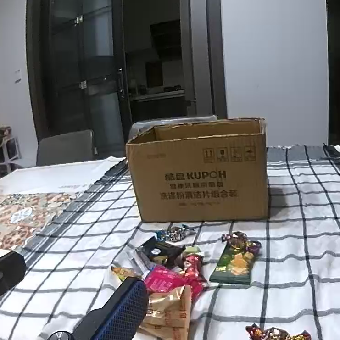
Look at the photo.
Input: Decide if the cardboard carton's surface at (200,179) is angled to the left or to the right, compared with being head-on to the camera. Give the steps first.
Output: Normal (right, down, forward): (-0.29, 0.37, -0.88)
Result: to the left
